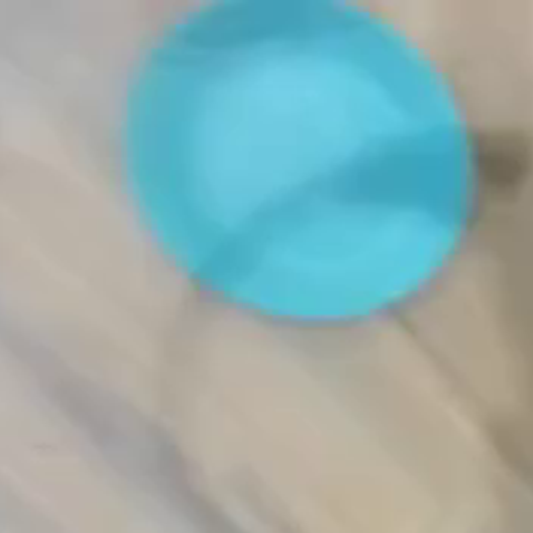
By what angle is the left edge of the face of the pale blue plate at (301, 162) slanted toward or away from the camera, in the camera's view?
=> 4 degrees away from the camera.
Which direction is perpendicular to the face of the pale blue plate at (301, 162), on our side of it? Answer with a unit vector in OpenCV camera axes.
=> [-0.09, 0.11, -0.99]
